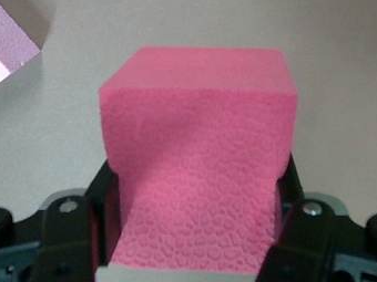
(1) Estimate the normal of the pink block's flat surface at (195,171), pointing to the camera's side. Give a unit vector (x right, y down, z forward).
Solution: [-0.13, 0.44, -0.89]
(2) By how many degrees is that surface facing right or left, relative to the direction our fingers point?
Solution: Left by 2°
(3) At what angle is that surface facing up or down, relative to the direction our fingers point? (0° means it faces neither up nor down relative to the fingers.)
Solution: Down by 6°
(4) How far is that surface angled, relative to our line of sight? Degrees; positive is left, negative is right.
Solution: 7
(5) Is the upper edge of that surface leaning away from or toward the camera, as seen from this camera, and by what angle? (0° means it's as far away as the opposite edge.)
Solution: Toward by 30°
